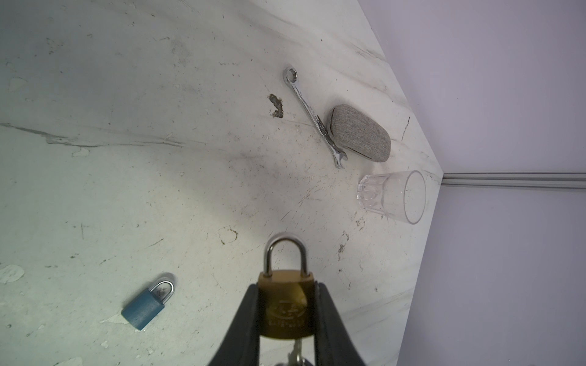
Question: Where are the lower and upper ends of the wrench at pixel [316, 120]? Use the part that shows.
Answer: [345, 167] and [284, 69]

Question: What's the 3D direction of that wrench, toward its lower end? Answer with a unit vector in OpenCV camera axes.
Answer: [0.58, 0.65, 0.48]

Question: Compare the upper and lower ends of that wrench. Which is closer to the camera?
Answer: the upper end

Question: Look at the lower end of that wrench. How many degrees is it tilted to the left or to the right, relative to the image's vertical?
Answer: 32 deg to the right

